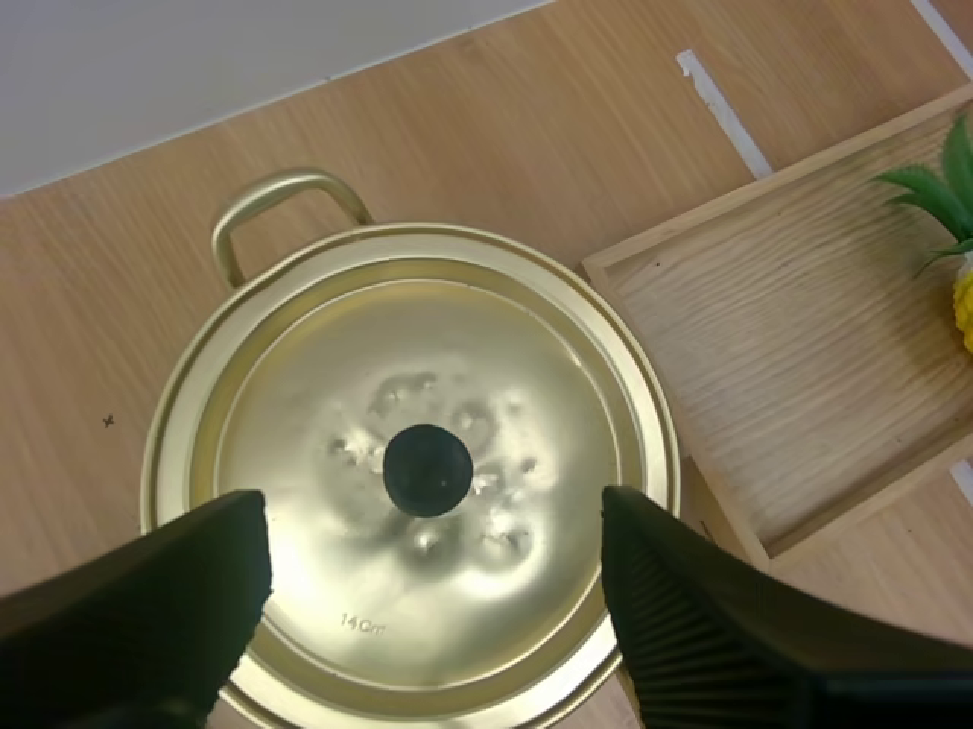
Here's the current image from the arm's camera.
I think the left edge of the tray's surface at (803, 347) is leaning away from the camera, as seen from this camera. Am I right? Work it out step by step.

Normal (right, down, forward): x=0.10, y=-0.22, z=-0.97
Result: No.

